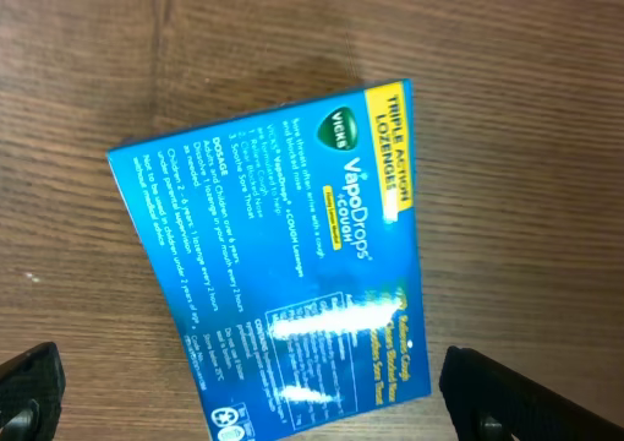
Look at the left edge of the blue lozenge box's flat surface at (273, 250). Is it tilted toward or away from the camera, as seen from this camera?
toward the camera

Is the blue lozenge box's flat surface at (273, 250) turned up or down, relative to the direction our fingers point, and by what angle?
up by 6 degrees

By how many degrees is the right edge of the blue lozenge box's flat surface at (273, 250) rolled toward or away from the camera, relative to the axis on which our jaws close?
away from the camera by 9 degrees

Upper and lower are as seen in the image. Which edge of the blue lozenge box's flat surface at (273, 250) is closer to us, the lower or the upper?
the upper edge

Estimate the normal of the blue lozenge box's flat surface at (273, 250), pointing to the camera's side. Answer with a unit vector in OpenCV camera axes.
x=0.26, y=0.32, z=-0.91

